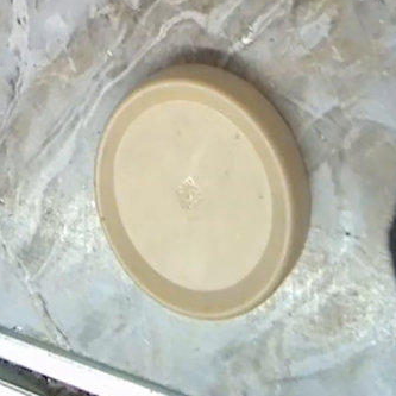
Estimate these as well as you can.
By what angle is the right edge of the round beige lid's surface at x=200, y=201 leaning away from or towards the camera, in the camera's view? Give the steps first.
Normal (right, down, forward): x=-0.31, y=0.31, z=-0.90
Result: 19° towards the camera

